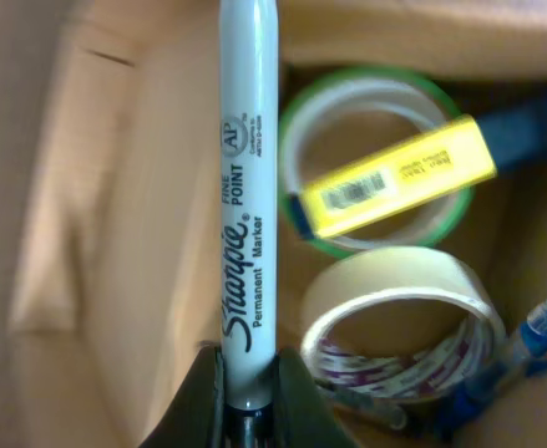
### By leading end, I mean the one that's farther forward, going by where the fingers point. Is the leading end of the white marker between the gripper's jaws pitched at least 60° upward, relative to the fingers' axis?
yes

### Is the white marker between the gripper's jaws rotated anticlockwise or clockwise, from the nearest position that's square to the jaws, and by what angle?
0°

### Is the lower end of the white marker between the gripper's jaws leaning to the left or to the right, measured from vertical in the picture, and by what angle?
0°

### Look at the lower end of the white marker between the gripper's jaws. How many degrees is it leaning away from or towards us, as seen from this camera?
away by 7°

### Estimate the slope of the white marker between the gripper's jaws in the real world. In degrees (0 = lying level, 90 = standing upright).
4°

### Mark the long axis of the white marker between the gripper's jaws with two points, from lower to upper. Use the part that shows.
<248, 413> and <250, 0>

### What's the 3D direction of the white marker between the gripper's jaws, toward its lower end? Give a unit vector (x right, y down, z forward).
(-0.01, 0.99, 0.13)

